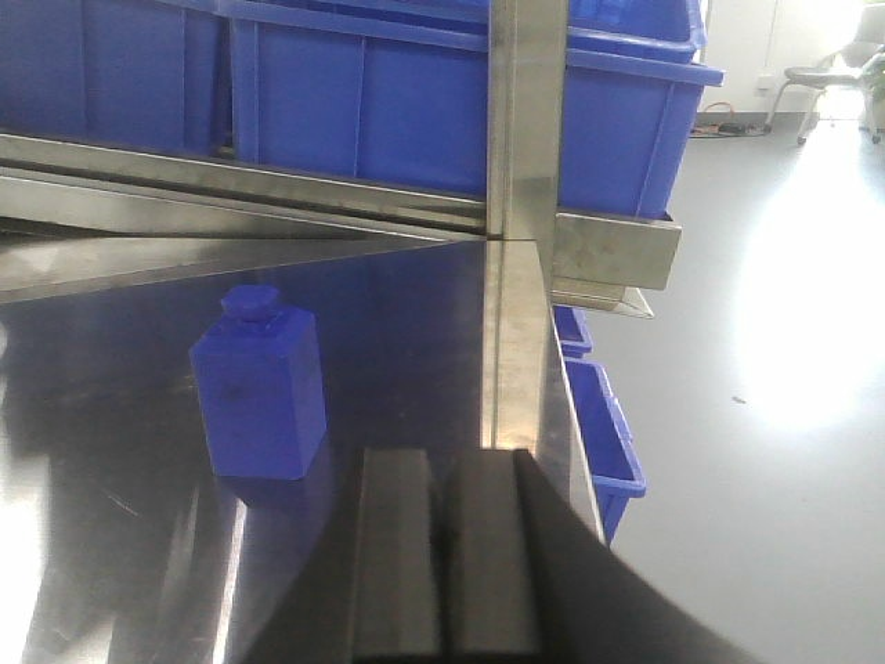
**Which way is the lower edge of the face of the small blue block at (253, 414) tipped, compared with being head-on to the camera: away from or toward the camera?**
away

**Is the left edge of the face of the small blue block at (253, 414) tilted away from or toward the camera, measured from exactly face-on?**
away

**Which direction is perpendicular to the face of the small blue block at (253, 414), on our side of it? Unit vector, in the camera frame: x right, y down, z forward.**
x=-0.11, y=0.49, z=-0.87

